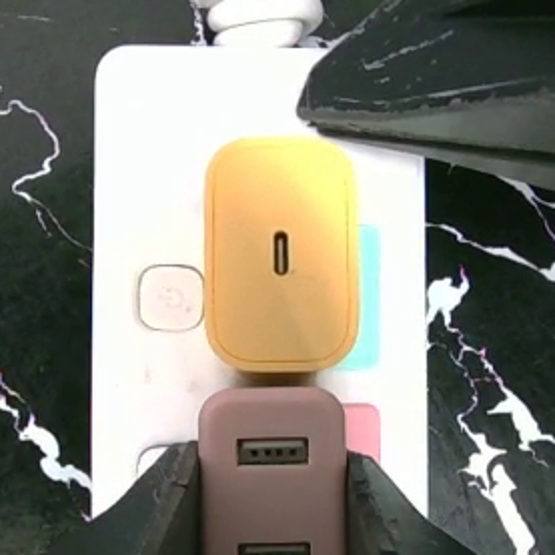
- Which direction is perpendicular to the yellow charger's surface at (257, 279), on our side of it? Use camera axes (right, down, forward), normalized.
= (0.01, -0.17, -0.99)
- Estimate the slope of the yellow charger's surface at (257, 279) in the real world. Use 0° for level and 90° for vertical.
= 1°
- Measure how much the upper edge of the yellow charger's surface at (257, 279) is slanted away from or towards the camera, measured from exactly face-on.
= away from the camera by 10°
